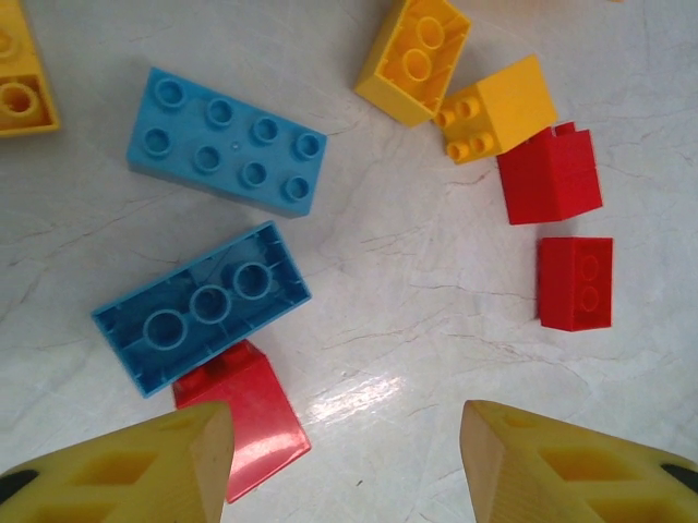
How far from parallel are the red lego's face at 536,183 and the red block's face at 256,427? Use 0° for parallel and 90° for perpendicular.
90°
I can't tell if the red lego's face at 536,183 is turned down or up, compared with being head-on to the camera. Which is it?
Down
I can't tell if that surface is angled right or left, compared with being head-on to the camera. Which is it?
Left
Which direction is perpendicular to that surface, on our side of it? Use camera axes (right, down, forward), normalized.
[-0.87, 0.28, -0.41]
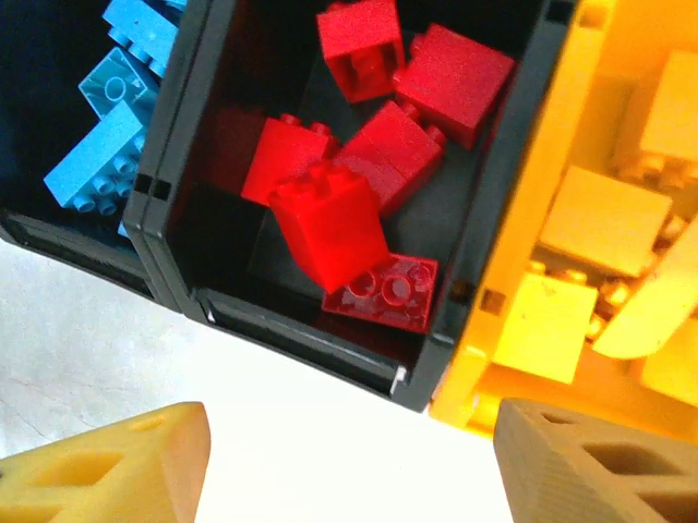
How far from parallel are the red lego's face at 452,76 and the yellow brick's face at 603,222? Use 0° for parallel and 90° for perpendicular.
2°
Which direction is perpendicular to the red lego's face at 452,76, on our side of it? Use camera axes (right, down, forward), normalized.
[-0.23, -0.02, -0.97]
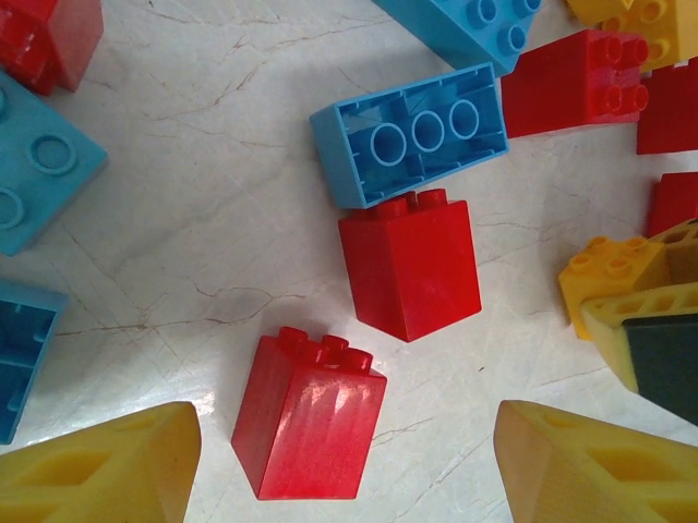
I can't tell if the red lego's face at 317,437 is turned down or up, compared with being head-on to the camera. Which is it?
Down
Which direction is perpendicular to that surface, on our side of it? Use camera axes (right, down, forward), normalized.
[0.46, 0.12, -0.88]
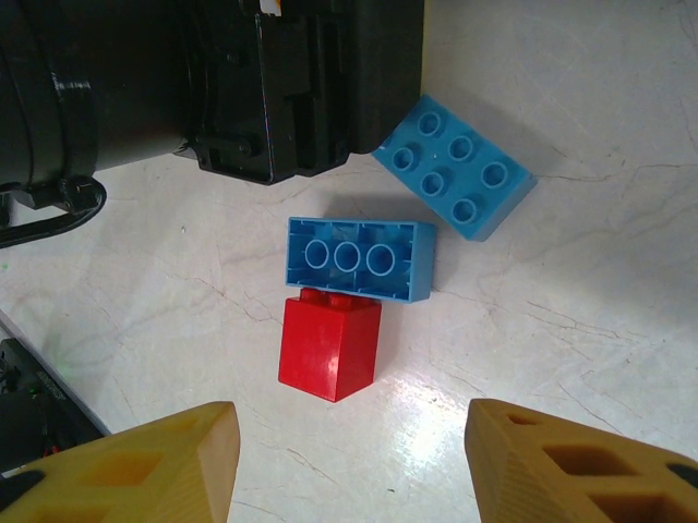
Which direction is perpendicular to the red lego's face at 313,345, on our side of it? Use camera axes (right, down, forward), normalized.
[-0.53, 0.01, -0.85]
